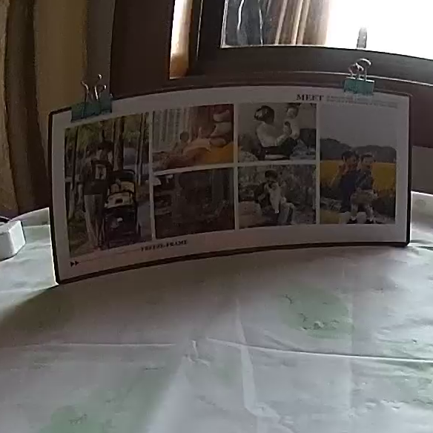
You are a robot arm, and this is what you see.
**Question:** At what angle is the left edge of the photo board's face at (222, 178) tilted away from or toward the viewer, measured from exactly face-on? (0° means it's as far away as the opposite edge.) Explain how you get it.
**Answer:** Normal (right, down, forward): x=0.07, y=-0.04, z=-1.00
Result: toward by 5°

